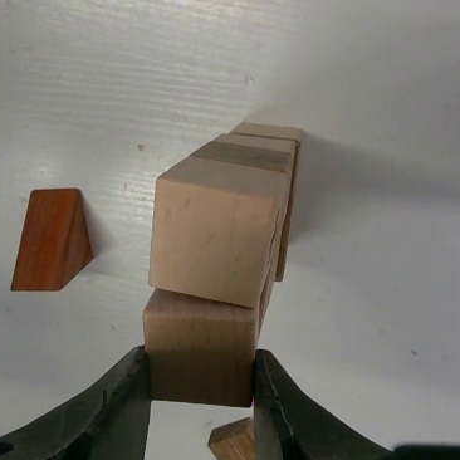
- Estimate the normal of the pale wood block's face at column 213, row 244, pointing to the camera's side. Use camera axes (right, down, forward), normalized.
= (-0.14, 0.30, -0.95)
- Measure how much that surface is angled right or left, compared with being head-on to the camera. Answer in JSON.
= {"direction": "left", "degrees": 10}
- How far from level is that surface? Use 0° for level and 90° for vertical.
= 2°
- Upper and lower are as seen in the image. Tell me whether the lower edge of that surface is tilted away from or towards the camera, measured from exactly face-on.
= Away
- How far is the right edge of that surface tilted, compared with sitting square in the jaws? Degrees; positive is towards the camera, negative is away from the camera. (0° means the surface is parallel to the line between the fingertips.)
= 8
